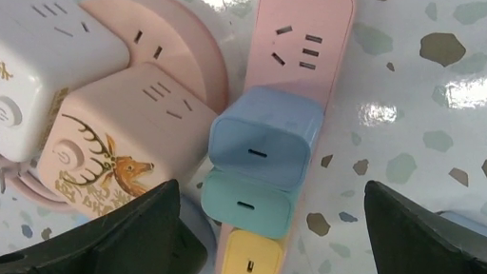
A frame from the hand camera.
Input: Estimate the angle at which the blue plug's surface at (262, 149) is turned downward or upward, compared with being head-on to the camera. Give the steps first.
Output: Normal (right, down, forward): [-0.31, 0.38, -0.87]
Result: 25 degrees downward.
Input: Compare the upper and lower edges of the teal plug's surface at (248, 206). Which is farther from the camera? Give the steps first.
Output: Normal (right, down, forward): [-0.32, 0.40, -0.86]
Result: The lower edge.
